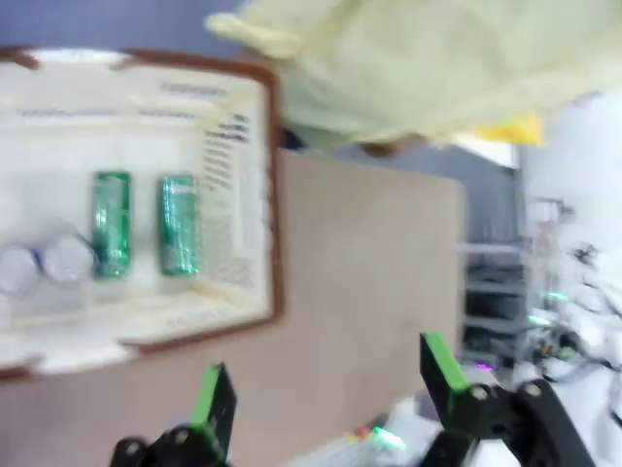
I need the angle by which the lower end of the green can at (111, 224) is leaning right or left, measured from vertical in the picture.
Right by 1°.
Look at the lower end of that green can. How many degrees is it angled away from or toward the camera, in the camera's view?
Toward by 5°.
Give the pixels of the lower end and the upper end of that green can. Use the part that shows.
(114, 277) and (112, 171)
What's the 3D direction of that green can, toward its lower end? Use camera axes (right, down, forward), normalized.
x=0.06, y=1.00, z=-0.04
